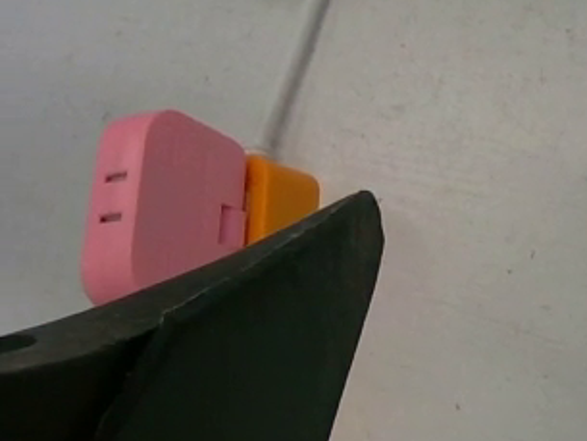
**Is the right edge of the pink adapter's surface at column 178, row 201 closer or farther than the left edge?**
farther

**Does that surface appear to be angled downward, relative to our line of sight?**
no

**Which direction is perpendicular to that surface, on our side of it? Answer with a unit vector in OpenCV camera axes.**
[0.85, -0.12, -0.51]

